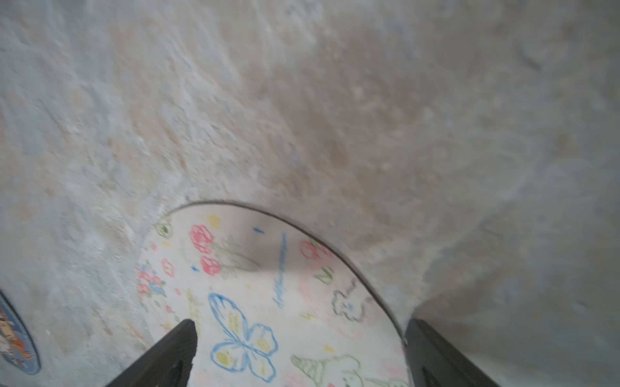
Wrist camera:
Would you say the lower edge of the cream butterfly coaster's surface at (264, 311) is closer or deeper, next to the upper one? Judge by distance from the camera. Deeper.
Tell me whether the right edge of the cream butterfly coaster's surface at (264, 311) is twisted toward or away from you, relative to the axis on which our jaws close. Toward.
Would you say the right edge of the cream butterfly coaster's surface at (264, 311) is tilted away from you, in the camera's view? Nope.
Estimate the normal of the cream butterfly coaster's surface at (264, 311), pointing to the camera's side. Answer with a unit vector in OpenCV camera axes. [-0.30, 0.26, -0.92]
